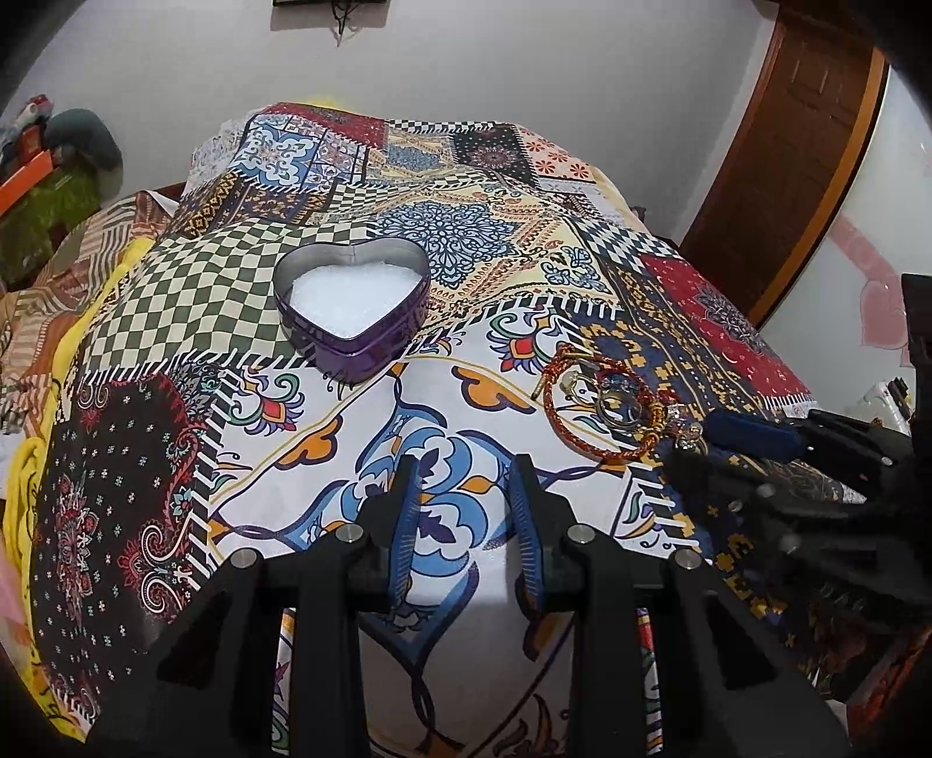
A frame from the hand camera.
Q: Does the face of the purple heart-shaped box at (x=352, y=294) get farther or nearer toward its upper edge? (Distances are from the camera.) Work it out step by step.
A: Normal (right, down, forward): [0.06, -0.61, -0.79]
Result: Farther
